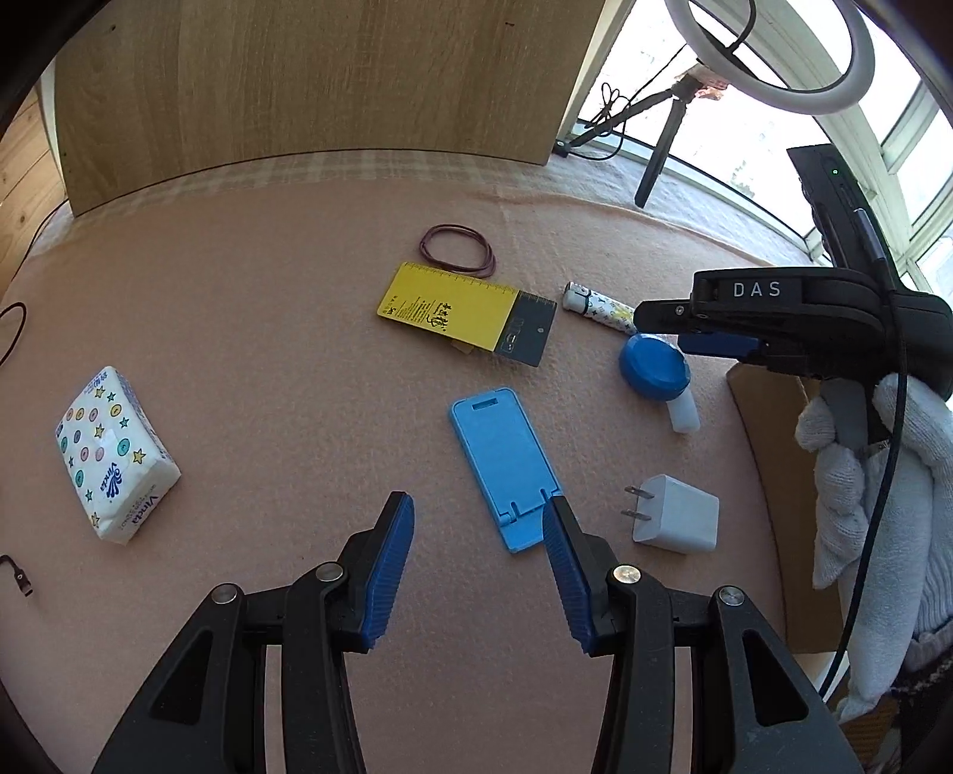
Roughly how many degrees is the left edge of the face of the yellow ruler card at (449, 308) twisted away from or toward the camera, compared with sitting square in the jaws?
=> 4 degrees toward the camera
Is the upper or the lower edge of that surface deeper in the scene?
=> the upper edge
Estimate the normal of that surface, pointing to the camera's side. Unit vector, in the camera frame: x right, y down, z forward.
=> [0.08, -0.54, -0.84]
